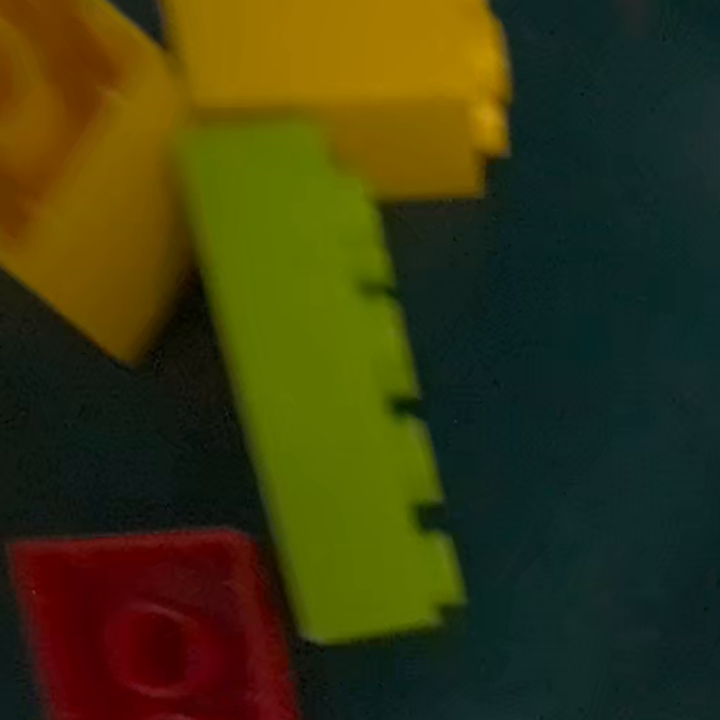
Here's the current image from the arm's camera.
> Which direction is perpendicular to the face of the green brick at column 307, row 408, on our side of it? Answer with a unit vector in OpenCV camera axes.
x=-0.08, y=-0.23, z=-0.97
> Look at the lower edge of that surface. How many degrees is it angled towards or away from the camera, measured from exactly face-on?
towards by 11 degrees
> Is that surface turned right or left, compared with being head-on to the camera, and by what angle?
left by 7 degrees
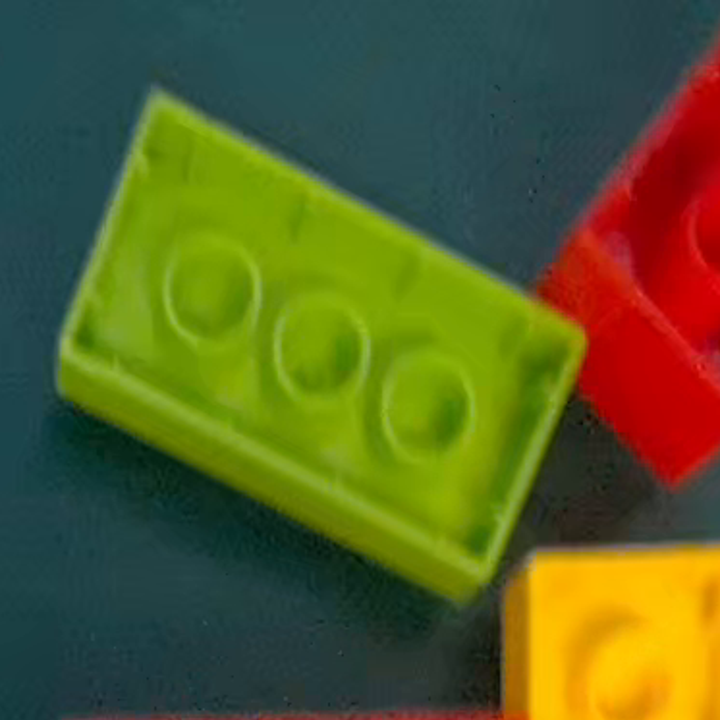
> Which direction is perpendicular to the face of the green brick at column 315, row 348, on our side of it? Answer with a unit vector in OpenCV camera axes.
x=0.27, y=-0.40, z=-0.88
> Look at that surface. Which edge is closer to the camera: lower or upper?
lower
